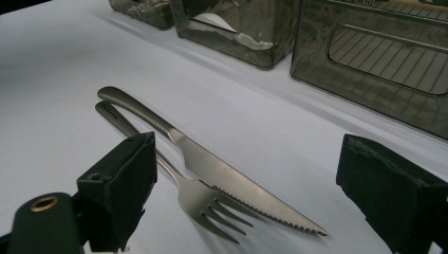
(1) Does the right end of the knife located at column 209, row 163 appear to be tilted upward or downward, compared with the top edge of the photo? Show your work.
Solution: Ends: right column 319, row 247; left column 105, row 83
Result: Down
